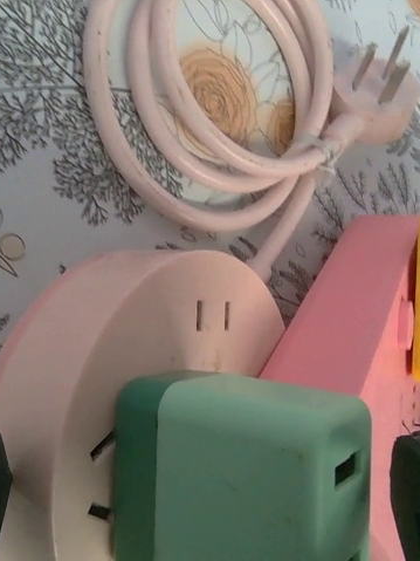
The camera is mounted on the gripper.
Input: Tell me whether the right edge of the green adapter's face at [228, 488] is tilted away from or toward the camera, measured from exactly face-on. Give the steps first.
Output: Normal (right, down, forward): (-0.47, -0.03, -0.88)
Result: Toward the camera.
